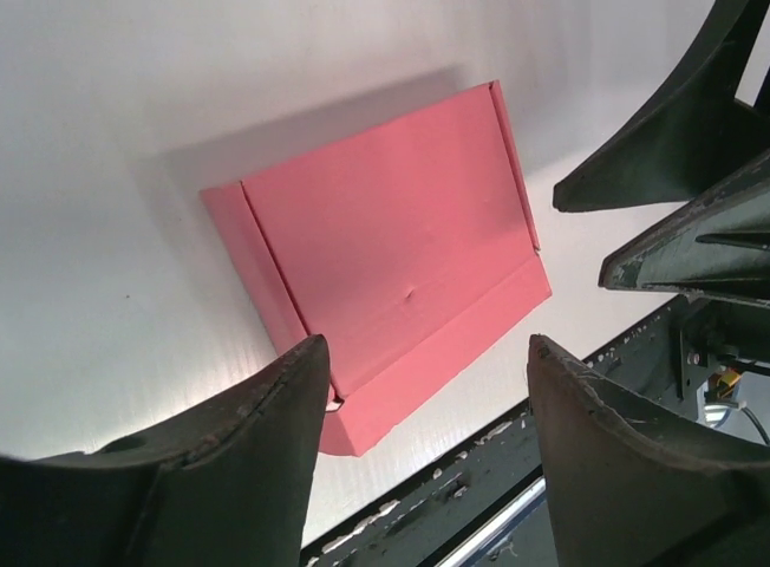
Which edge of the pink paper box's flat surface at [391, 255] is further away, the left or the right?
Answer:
Right.
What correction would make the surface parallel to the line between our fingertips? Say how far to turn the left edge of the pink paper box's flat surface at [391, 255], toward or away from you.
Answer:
Turn it 41° away from me.
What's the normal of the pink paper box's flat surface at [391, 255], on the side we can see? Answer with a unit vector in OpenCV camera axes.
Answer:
x=0.58, y=0.06, z=-0.81
